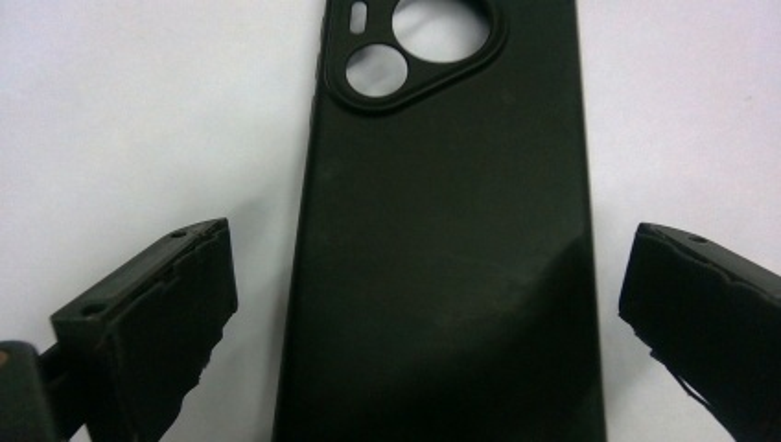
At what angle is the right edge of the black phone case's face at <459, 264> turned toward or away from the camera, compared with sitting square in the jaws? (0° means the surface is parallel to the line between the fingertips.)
2° toward the camera.
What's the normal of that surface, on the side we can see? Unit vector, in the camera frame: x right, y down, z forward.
x=-0.04, y=-0.20, z=-0.98
